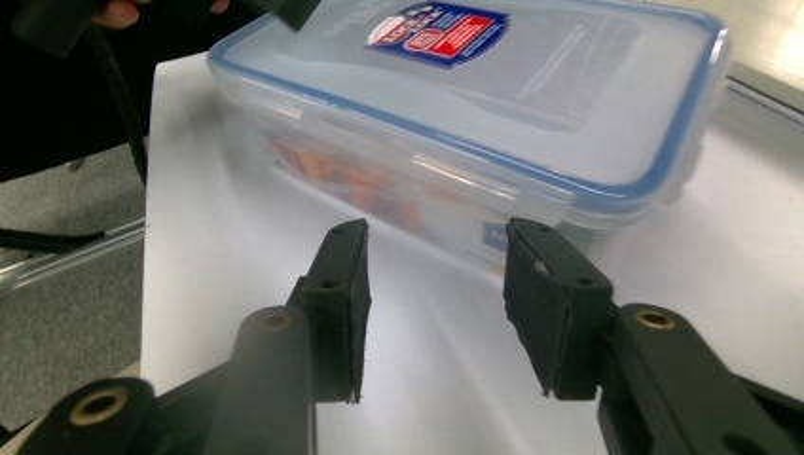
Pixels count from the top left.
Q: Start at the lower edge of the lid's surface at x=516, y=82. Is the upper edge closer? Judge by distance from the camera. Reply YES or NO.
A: NO
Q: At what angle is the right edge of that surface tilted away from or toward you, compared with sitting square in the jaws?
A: 7 degrees toward me
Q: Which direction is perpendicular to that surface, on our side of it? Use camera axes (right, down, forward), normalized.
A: (-0.11, -0.62, -0.78)
